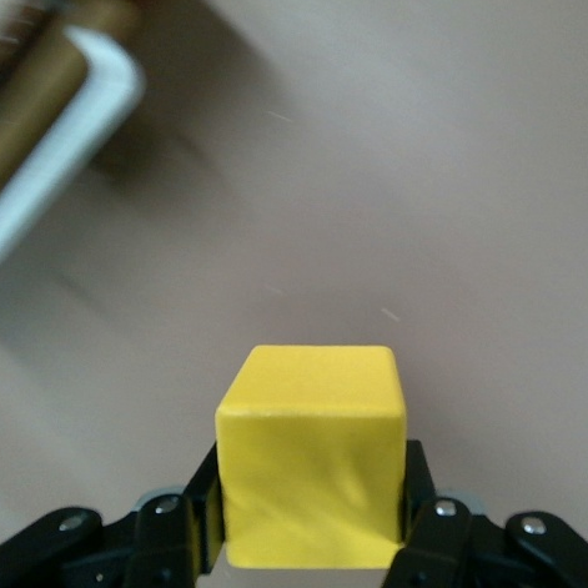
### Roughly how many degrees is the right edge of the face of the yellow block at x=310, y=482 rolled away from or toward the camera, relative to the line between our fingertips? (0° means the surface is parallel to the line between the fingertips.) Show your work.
Normal (right, down, forward): x=-0.07, y=0.19, z=-0.98
Line between the fingertips: x=0.99, y=-0.01, z=-0.11
Result: 2° away from the camera

